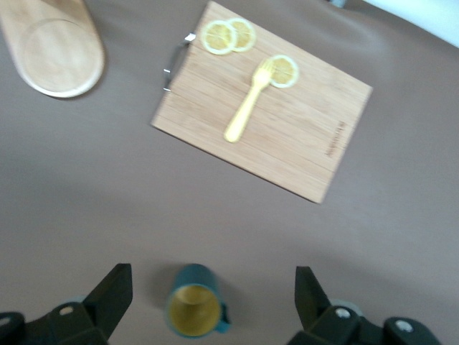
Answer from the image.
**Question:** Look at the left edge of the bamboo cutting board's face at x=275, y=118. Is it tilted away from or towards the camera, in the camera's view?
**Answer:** towards

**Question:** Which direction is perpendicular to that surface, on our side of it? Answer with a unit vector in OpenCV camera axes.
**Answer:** (0.11, 0.02, -0.99)

